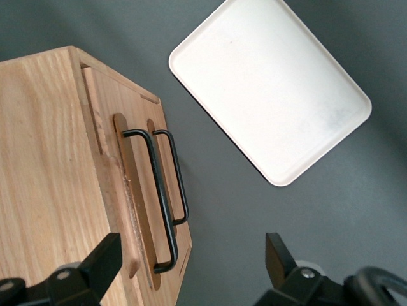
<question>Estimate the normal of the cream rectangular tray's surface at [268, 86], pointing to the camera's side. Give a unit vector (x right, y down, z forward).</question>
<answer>[-0.09, 0.08, -0.99]</answer>
